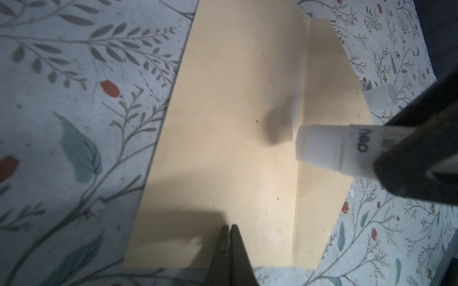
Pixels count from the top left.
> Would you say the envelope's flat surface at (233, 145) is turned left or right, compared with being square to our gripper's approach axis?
right
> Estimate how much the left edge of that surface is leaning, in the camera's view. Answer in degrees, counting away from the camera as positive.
-27
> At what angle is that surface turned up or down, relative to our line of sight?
up by 7 degrees
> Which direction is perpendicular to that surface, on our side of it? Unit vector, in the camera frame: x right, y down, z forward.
[0.43, -0.13, -0.89]
